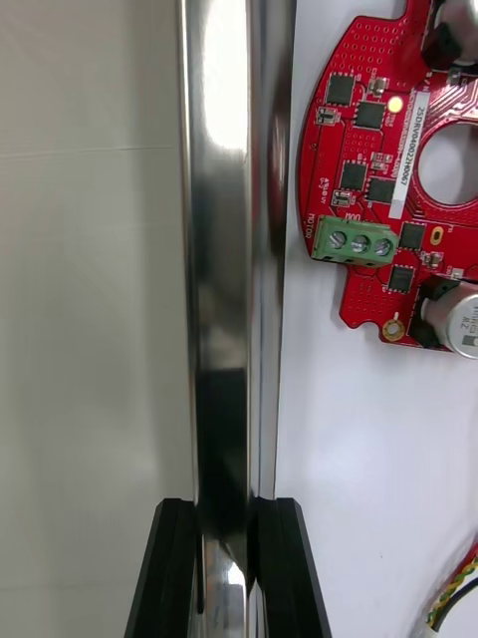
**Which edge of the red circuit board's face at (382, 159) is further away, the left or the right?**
right

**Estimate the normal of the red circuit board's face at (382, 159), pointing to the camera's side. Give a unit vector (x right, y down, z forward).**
x=0.09, y=0.28, z=-0.95

